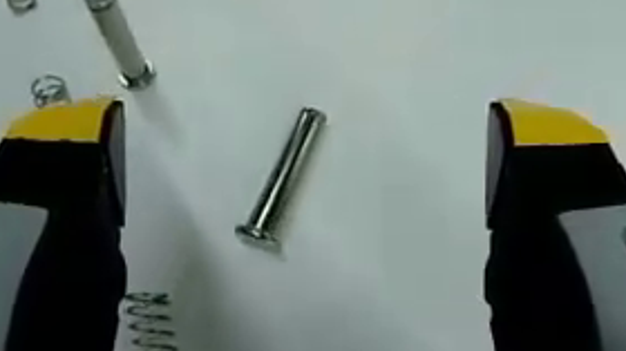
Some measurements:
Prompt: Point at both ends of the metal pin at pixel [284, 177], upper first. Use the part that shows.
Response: [314, 109] and [252, 243]

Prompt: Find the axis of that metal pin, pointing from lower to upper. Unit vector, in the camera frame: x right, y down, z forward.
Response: x=0.35, y=-0.90, z=0.27

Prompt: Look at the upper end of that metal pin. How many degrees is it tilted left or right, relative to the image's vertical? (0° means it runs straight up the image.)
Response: right by 25 deg

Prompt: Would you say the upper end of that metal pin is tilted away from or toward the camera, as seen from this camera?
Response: away from the camera

